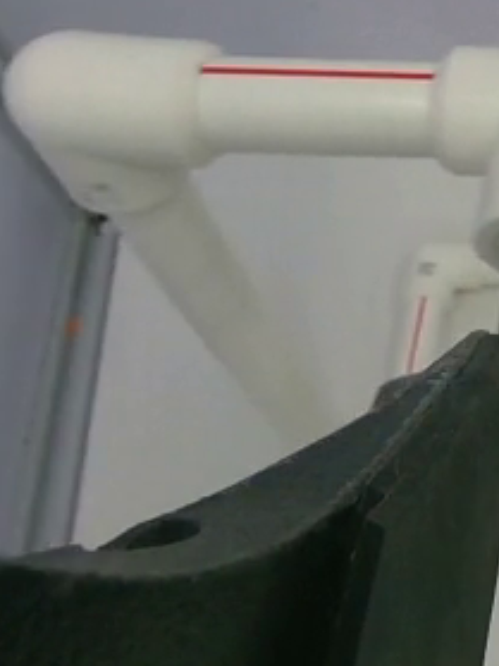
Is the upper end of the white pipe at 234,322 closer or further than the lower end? closer
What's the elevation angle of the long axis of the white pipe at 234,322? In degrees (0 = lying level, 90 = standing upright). 88°
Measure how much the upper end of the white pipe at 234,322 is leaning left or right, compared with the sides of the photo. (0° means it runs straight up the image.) left by 35°
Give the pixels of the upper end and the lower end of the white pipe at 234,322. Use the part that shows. 149,199 and 315,438
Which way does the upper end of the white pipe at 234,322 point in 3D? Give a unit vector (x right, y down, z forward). x=-0.30, y=-0.47, z=-0.83
